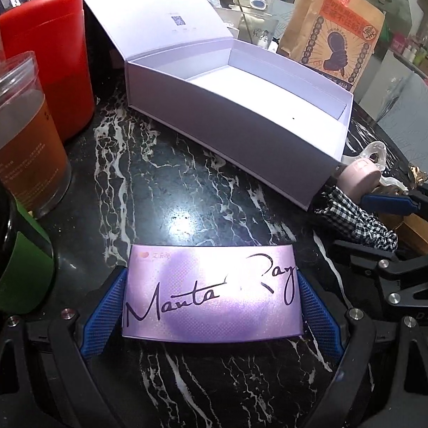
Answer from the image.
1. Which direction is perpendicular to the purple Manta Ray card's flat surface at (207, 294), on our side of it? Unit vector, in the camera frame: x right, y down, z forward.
[0.03, -0.51, -0.86]
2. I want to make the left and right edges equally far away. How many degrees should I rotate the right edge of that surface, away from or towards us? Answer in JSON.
{"turn": "none", "degrees": 0}
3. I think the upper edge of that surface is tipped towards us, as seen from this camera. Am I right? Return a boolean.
False
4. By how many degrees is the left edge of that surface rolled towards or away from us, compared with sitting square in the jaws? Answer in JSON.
{"direction": "none", "degrees": 0}
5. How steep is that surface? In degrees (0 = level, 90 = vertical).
8°.
